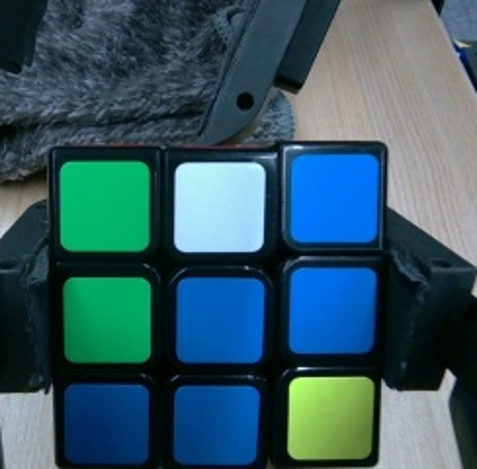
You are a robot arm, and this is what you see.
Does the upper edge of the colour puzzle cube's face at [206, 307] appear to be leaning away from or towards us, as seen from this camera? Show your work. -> Normal (right, down, forward): x=0.15, y=0.09, z=-0.98
Result: towards
